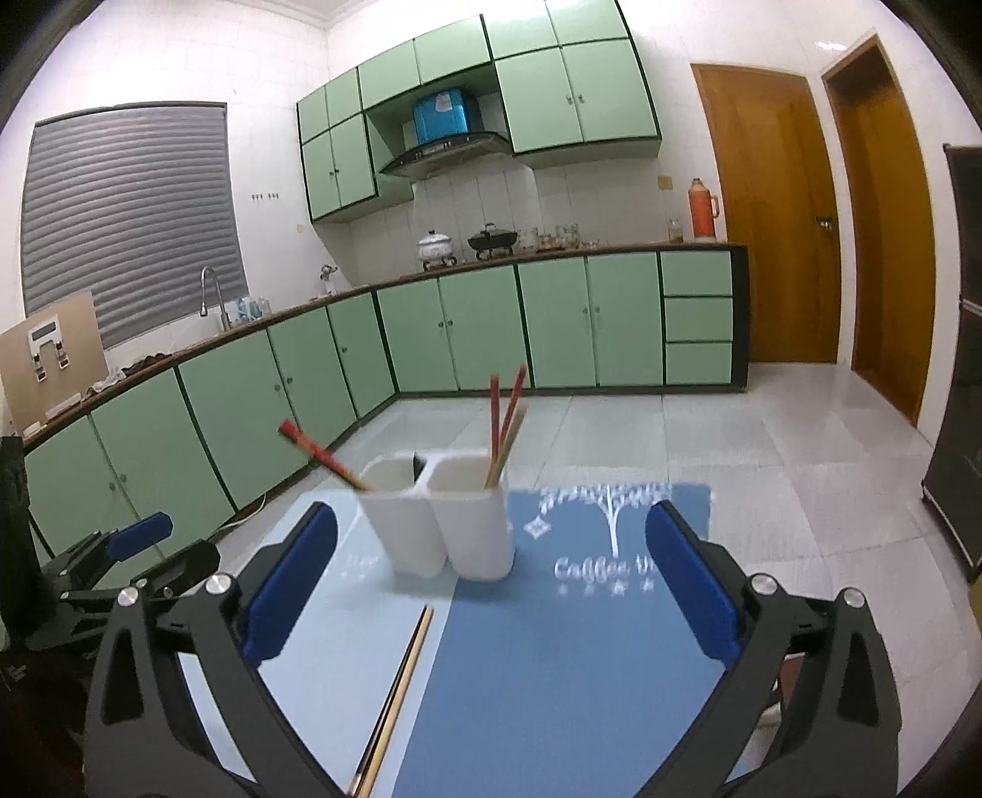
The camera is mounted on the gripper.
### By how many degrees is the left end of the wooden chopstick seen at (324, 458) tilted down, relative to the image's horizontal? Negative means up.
-38

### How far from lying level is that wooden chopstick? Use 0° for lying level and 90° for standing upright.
60 degrees

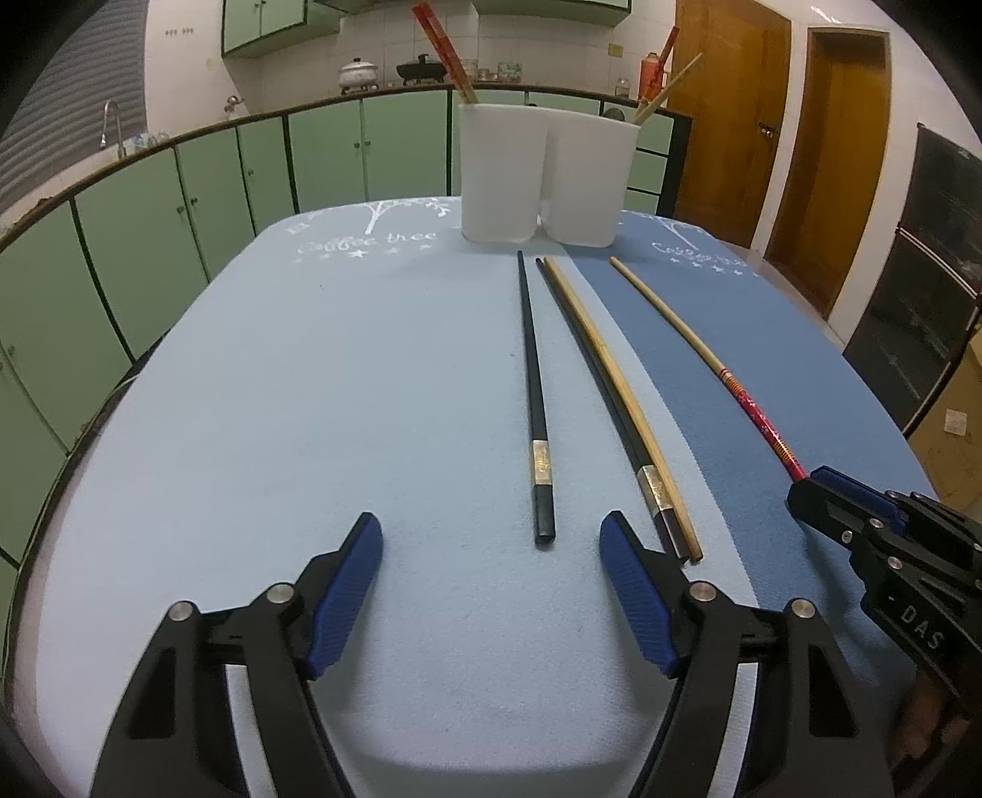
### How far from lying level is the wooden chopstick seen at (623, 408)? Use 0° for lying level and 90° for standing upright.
1 degree

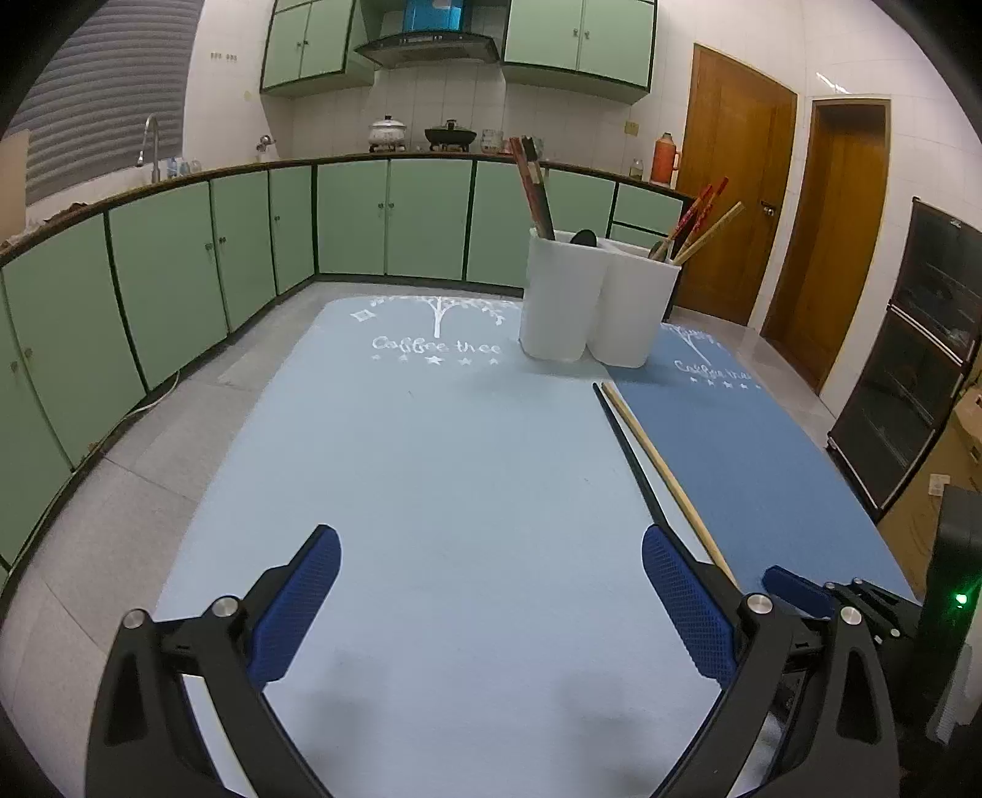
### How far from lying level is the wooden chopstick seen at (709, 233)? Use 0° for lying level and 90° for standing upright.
59 degrees

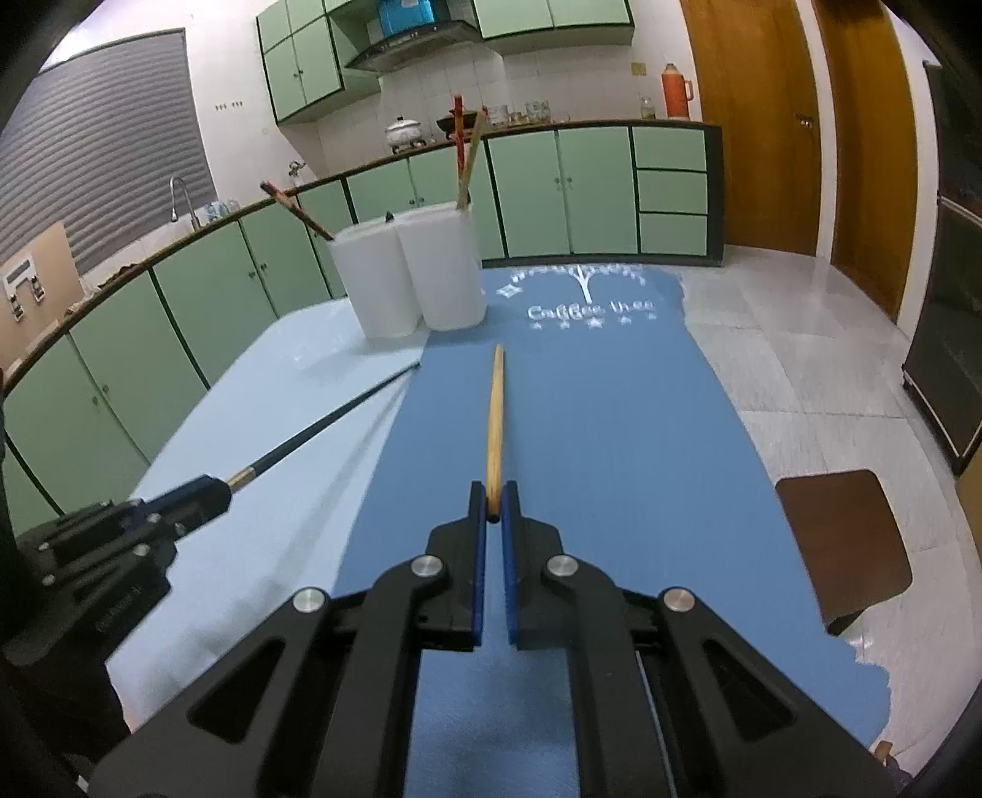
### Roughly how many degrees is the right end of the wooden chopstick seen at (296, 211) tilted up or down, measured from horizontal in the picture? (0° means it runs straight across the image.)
Down by 40 degrees

